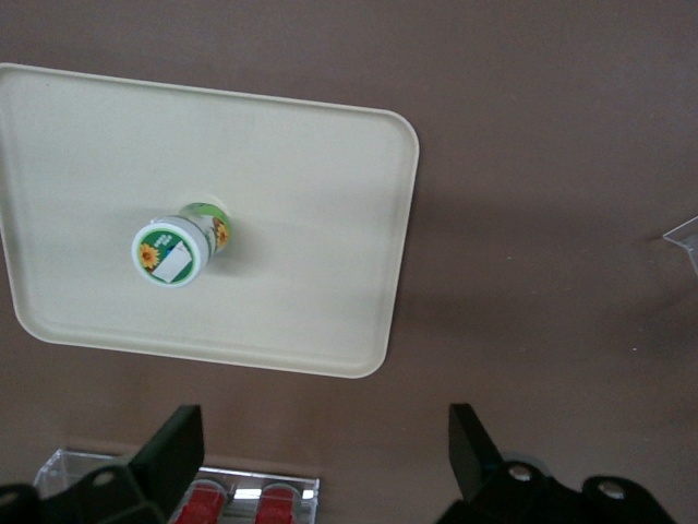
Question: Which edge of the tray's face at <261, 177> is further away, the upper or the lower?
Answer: The lower edge

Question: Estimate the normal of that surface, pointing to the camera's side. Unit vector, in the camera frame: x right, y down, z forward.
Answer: [-0.03, 0.34, -0.94]

